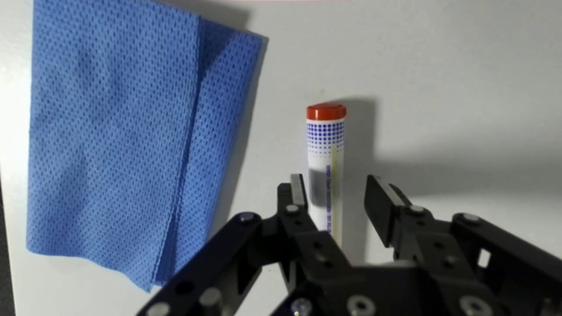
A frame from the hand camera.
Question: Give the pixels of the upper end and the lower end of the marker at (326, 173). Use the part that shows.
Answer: (323, 103) and (329, 246)

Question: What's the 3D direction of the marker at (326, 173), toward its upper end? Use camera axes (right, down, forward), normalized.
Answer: [-0.08, -0.95, -0.32]

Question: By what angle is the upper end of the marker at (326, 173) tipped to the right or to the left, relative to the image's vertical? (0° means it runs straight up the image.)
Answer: 2° to the left

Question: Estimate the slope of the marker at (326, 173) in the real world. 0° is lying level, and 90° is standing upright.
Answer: 3°

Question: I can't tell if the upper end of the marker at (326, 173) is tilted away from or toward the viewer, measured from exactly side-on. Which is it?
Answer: toward the viewer

